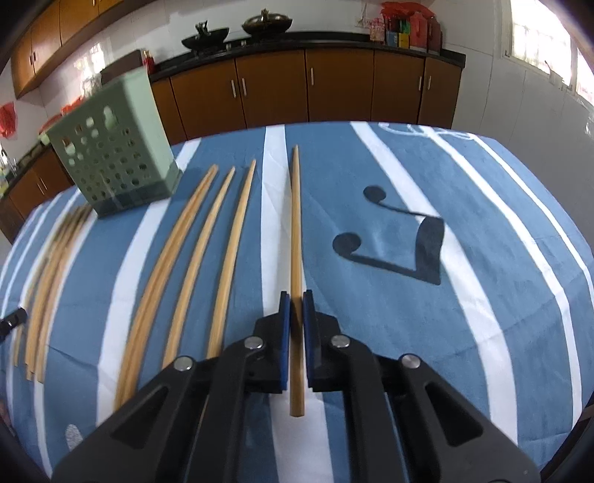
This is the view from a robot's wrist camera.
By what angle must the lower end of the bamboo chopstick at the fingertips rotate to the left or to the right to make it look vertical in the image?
turn it 1 degree left

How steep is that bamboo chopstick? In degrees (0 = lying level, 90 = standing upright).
1 degree

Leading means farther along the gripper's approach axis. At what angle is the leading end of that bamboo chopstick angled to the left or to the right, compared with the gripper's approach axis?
0 degrees

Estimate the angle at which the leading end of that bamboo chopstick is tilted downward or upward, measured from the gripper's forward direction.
34 degrees up

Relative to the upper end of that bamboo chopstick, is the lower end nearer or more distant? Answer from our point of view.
nearer

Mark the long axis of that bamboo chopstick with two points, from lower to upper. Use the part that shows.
column 298, row 416 and column 295, row 145

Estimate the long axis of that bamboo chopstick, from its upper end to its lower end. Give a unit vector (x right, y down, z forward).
[0.01, 0.75, -0.66]

